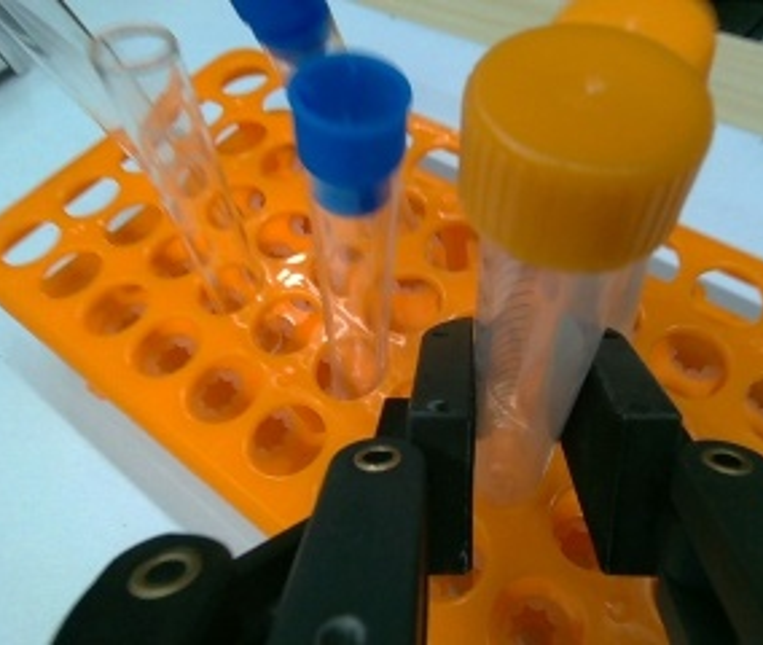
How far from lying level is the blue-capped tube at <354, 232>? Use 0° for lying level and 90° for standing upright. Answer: 77 degrees.
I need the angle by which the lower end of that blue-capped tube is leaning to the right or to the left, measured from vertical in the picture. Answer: To the right by 1 degree.
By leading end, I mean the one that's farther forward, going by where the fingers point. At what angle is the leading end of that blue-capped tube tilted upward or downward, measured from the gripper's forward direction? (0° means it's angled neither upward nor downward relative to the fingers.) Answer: Downward by 48 degrees.
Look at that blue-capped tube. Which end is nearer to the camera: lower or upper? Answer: The upper end.
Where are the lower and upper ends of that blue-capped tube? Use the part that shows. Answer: <356, 396> and <353, 54>
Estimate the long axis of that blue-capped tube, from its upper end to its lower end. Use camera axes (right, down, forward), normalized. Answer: (-0.03, 0.51, 0.86)
